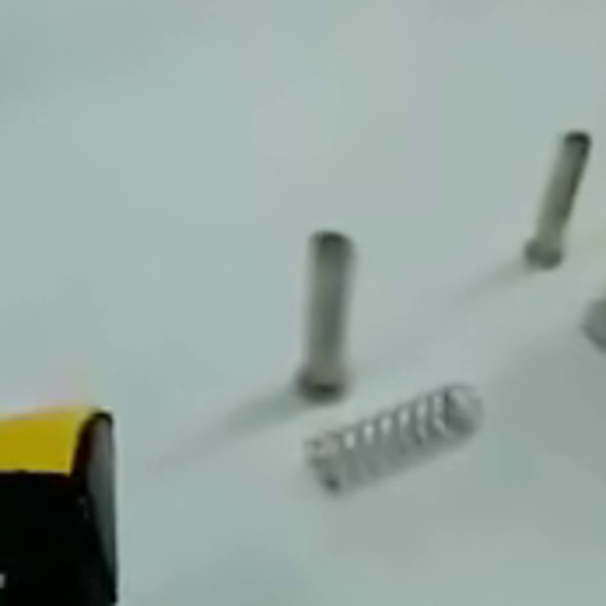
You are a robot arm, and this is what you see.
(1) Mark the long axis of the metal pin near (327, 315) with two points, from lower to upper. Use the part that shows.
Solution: (322, 399) and (334, 232)
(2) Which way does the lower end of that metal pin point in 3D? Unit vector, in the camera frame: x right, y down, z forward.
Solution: x=-0.05, y=0.73, z=0.68
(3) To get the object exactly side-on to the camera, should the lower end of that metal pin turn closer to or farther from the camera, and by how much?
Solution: turn it closer to the camera by 44 deg
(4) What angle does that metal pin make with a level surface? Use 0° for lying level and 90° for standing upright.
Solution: 89 deg
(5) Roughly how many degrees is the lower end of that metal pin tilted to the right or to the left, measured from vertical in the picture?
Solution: to the left by 4 deg
